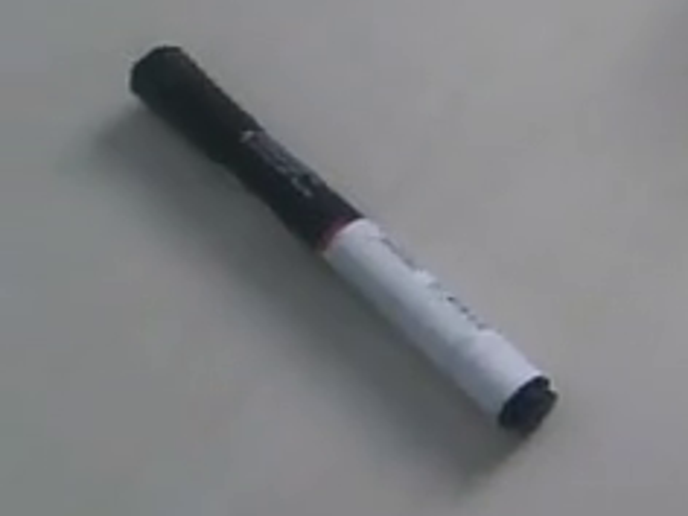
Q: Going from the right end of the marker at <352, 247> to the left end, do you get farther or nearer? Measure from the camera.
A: Farther.
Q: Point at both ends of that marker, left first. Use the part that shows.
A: <143, 58> and <543, 418>
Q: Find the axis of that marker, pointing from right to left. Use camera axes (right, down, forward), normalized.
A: x=-0.63, y=-0.62, z=0.46
